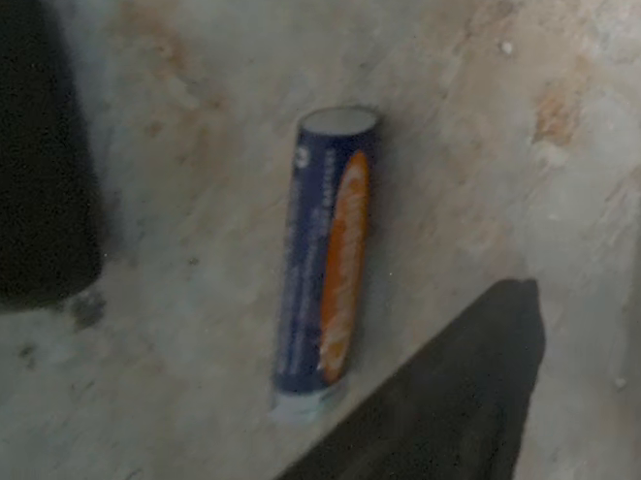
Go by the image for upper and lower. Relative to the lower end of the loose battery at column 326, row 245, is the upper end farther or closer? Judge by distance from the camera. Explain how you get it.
Ends: upper column 341, row 107; lower column 310, row 400
Axis, lower to upper (right, down, forward): (-0.01, -0.86, -0.51)
Result: closer
